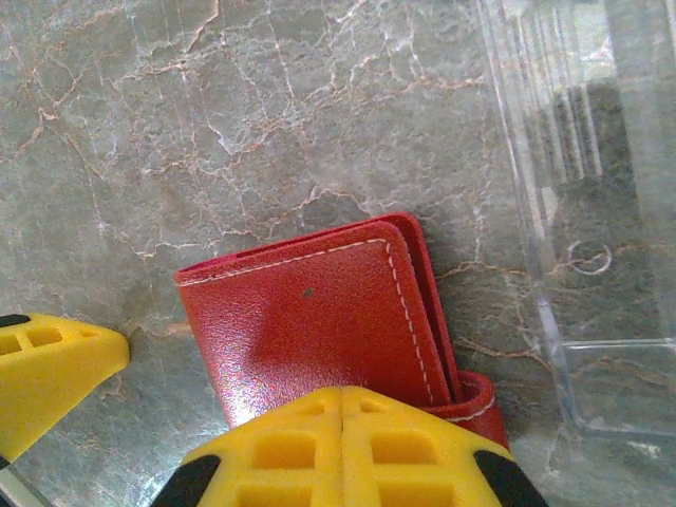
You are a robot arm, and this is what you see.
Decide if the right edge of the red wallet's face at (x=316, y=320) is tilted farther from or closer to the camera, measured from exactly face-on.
closer to the camera
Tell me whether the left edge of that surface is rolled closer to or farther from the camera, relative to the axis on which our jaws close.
farther from the camera
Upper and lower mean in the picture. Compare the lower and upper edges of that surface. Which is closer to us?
the upper edge
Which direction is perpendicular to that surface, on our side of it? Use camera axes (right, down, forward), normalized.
x=-0.44, y=0.22, z=-0.87
